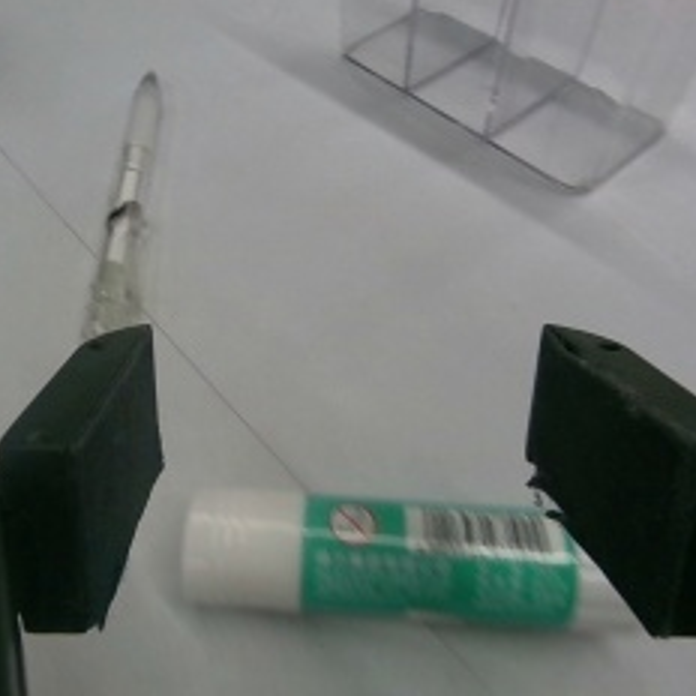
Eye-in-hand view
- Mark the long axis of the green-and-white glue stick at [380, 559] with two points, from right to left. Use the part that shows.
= [600, 569] and [179, 548]
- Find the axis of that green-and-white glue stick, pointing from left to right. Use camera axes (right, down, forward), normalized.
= x=1.00, y=0.02, z=0.00
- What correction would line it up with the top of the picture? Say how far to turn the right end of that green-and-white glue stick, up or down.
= Turn it up by 3 deg
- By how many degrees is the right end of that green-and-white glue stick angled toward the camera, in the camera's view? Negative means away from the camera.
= -3
